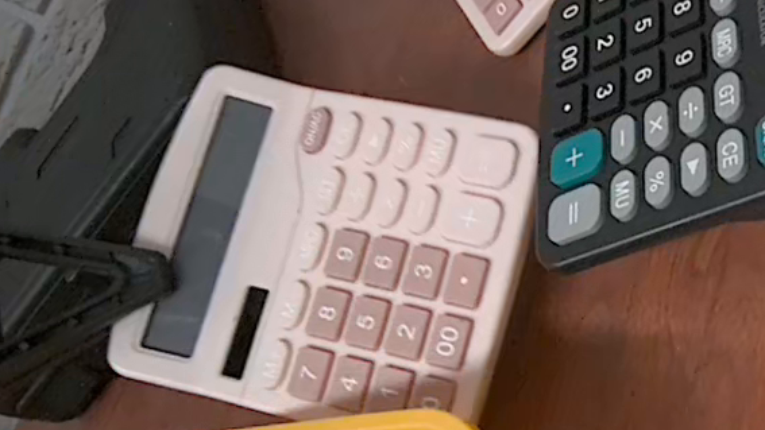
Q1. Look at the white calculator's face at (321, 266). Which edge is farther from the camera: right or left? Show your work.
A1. Normal (right, down, forward): [-0.53, -0.21, -0.82]
Result: left

